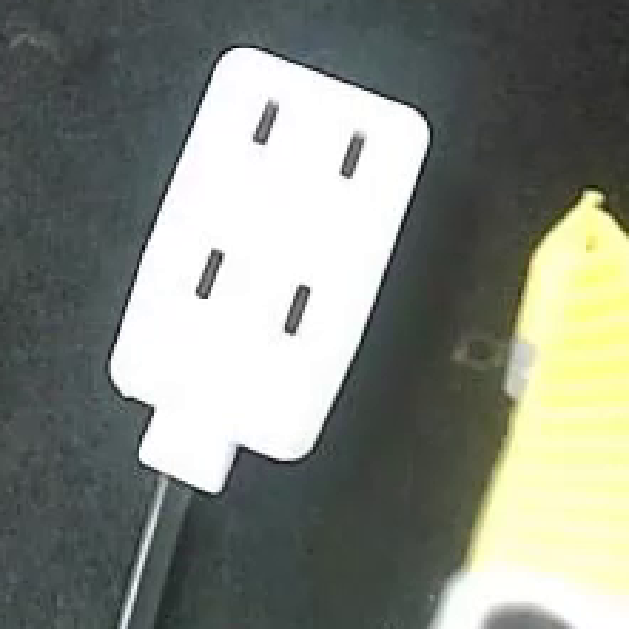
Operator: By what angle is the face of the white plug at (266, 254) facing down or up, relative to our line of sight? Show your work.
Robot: Normal (right, down, forward): (0.11, -0.05, -0.99)
Result: Up by 6°
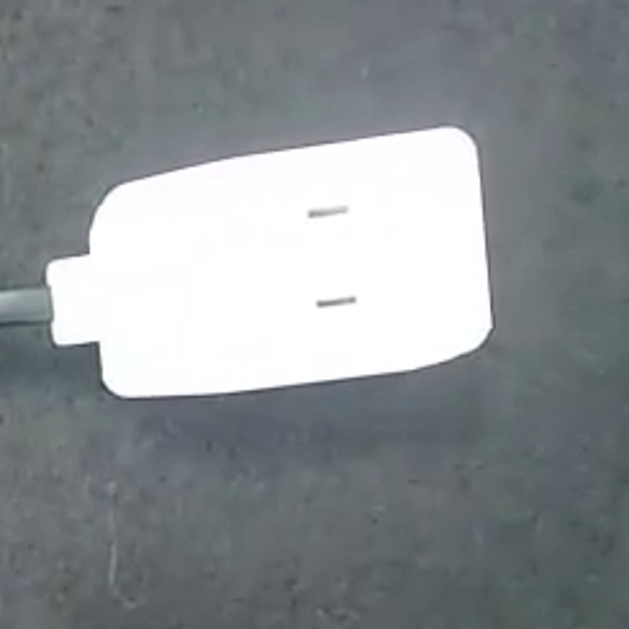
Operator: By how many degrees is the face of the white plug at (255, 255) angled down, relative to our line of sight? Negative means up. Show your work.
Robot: Normal (right, down, forward): (0.12, -0.12, -0.99)
Result: -10
